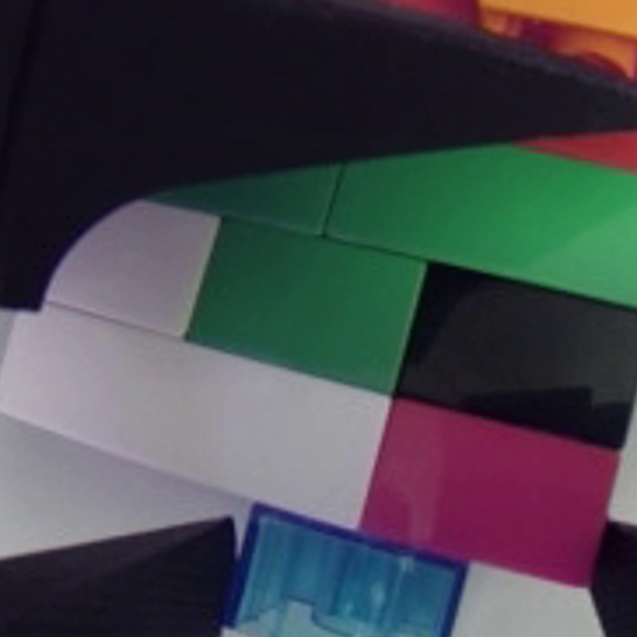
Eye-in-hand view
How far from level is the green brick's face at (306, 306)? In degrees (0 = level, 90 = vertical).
10 deg
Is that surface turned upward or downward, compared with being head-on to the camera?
upward
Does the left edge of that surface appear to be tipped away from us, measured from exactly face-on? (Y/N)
Y
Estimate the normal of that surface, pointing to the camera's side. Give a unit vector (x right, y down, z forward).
x=-0.19, y=-0.16, z=-0.97
